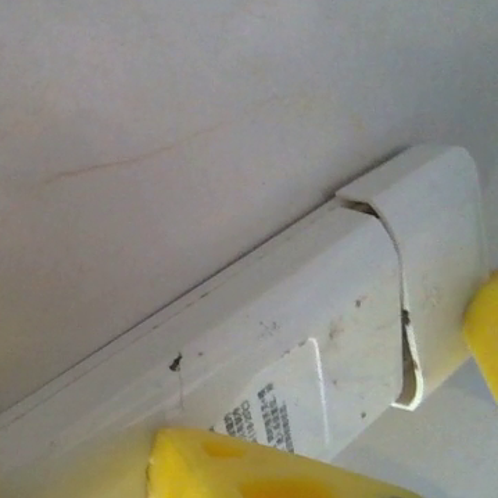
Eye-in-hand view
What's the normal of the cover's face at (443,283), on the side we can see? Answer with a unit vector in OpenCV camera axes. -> x=0.74, y=0.22, z=-0.64
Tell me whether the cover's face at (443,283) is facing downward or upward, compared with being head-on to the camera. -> Down
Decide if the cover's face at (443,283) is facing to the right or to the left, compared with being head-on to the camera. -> Right
